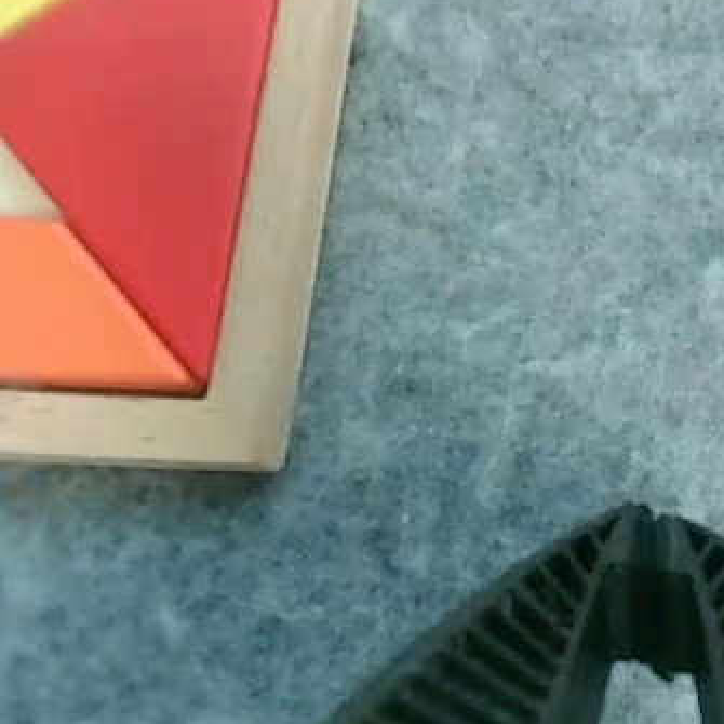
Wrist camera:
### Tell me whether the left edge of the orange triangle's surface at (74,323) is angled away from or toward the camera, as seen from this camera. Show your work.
Normal (right, down, forward): [-0.29, -0.25, -0.92]
Result: Away from the camera.

